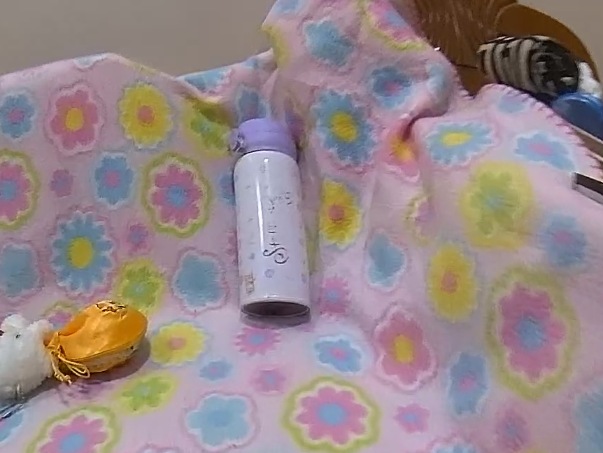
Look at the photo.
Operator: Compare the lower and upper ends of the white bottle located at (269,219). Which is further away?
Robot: the upper end
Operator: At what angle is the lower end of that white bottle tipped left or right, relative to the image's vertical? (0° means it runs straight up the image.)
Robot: right by 4°
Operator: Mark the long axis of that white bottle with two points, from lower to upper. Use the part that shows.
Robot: (274,322) and (261,118)
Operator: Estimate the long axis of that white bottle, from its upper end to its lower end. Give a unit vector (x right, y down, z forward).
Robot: (0.04, 0.90, -0.43)
